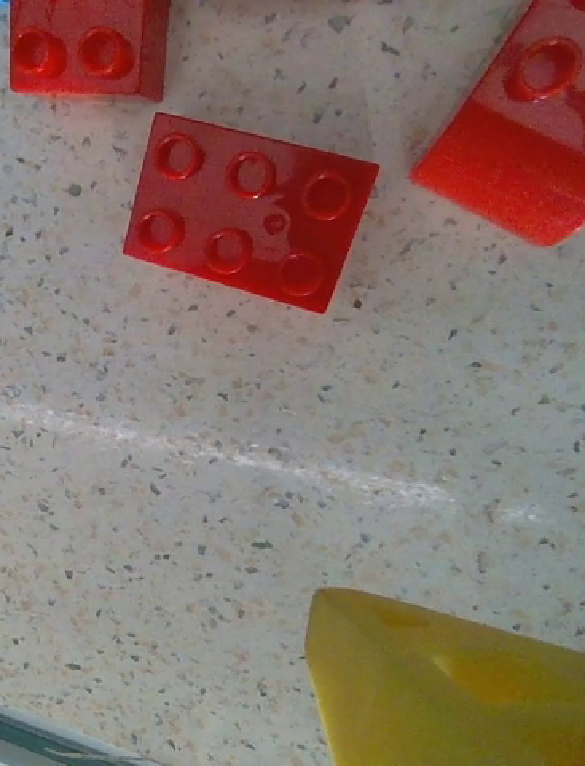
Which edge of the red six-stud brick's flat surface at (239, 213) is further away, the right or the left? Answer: the left edge
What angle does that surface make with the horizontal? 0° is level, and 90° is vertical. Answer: 6 deg
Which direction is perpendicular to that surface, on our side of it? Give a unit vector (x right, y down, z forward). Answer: (-0.09, 0.20, -0.97)
